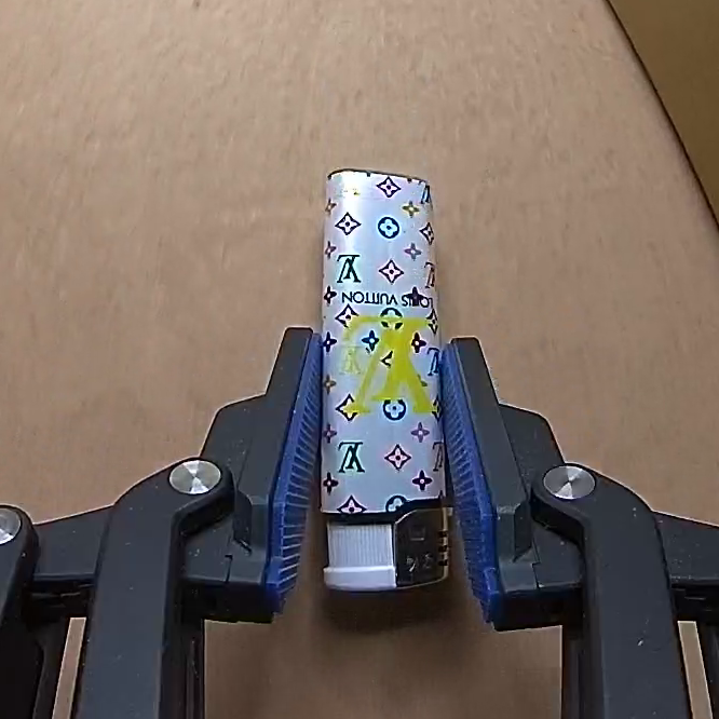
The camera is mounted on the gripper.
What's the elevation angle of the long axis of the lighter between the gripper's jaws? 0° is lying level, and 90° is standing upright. 2°
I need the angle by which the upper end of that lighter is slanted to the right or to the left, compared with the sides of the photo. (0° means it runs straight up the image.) left by 1°
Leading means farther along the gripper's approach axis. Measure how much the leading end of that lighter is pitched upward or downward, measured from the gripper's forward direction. up by 46°
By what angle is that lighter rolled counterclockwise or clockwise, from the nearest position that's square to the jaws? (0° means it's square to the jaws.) CCW by 1°
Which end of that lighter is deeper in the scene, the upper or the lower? upper
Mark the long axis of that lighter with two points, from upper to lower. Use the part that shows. column 378, row 169 and column 384, row 591
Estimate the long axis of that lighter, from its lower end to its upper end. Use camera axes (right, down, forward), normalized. x=0.00, y=-0.97, z=0.23
